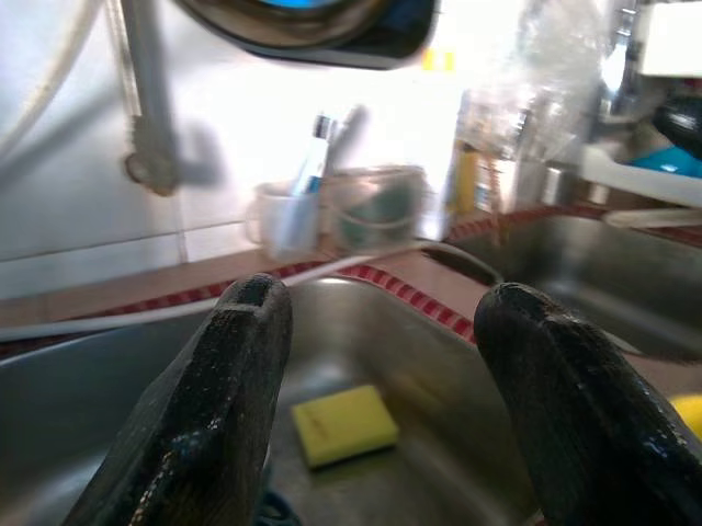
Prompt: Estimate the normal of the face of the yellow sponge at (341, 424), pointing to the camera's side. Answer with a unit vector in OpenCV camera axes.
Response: [0.01, -0.86, -0.52]

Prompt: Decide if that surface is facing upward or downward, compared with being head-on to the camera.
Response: Up.

